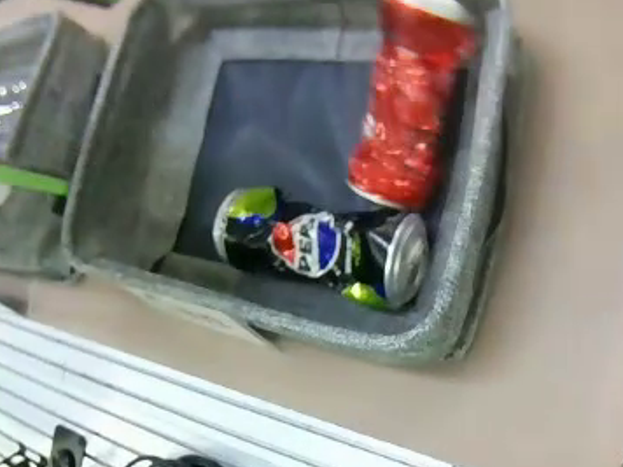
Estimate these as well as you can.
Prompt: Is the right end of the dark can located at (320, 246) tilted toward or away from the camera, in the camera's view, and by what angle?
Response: toward by 29 deg

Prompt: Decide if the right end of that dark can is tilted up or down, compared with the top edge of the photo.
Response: down

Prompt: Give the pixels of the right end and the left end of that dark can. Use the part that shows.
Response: (426, 272) and (214, 222)

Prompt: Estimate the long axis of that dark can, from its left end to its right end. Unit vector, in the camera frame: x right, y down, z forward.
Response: x=0.86, y=0.19, z=-0.48

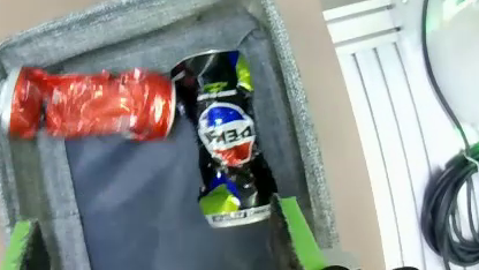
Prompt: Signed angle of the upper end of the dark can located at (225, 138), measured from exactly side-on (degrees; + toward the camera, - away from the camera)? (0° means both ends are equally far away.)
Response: -6

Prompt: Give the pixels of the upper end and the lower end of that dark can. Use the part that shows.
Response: (202, 53) and (246, 224)

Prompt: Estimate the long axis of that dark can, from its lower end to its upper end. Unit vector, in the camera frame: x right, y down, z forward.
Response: x=-0.26, y=-0.96, z=0.09

